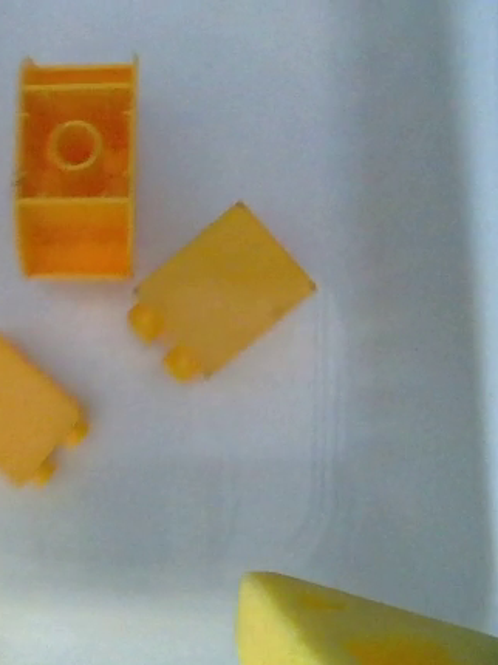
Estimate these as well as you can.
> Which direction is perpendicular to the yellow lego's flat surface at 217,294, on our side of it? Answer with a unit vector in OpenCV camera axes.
x=0.14, y=-0.13, z=-0.98
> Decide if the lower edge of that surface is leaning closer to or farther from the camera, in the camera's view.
Closer
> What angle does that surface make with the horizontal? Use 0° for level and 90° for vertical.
2 degrees
